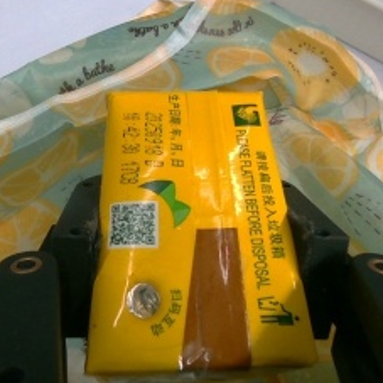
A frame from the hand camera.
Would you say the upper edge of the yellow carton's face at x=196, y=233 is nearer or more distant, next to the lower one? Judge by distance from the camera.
more distant
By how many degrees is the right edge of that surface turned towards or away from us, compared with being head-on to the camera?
10° away
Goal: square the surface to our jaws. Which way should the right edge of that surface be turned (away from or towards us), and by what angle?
turn it 3° towards us
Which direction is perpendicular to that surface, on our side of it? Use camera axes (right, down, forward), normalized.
(0.14, -0.48, -0.87)
